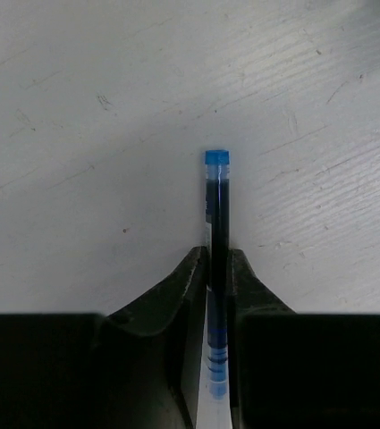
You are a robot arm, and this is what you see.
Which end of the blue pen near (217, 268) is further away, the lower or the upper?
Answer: The lower end
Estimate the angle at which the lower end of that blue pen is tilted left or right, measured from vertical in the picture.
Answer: 0°
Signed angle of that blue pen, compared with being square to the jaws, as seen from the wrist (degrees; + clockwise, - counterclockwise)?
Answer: 1
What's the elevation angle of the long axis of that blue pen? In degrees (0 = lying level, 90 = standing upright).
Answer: 2°
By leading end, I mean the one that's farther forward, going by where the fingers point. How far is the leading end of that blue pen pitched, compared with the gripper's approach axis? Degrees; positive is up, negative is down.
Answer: 52
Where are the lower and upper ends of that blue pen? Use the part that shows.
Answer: (217, 398) and (217, 150)
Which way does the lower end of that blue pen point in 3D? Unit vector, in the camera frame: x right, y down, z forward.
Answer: (0.02, 0.98, 0.21)
